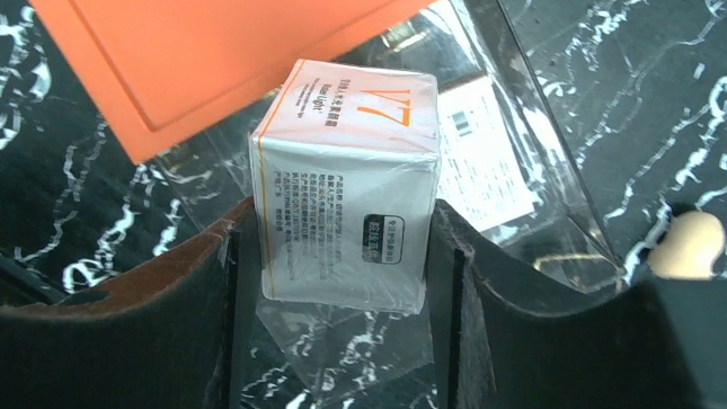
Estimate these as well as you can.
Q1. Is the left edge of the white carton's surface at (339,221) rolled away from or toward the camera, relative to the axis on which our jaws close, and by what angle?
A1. Away by 4°

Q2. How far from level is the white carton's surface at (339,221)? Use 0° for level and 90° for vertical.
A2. 15°

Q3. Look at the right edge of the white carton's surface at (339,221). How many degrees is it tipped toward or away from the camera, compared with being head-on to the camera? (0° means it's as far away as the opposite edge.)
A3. Toward by 8°

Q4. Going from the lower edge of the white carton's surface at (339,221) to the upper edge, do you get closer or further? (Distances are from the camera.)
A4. Closer

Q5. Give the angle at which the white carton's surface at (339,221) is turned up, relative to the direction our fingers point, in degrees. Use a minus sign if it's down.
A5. 22

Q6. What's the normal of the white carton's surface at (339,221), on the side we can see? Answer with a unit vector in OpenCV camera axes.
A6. (-0.07, 0.56, -0.82)

